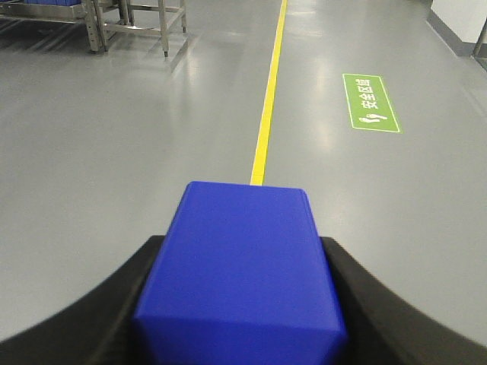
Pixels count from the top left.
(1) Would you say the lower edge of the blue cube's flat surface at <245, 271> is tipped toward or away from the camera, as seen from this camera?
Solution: toward the camera
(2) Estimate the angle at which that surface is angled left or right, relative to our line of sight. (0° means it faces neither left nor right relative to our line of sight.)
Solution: right by 4 deg
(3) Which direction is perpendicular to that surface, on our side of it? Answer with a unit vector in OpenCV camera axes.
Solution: (0.04, -0.87, -0.49)
